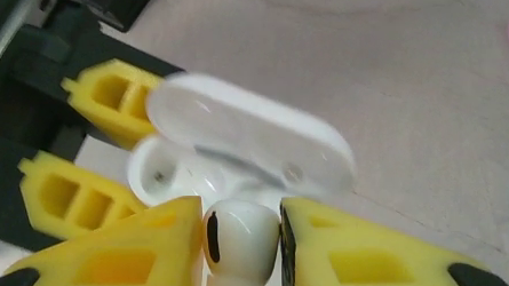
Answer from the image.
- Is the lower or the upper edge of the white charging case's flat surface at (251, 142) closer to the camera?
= The upper edge
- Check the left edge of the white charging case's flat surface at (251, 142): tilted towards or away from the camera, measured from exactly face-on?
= Away from the camera
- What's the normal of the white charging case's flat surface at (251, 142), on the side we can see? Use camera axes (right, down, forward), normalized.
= x=-0.26, y=0.62, z=-0.74
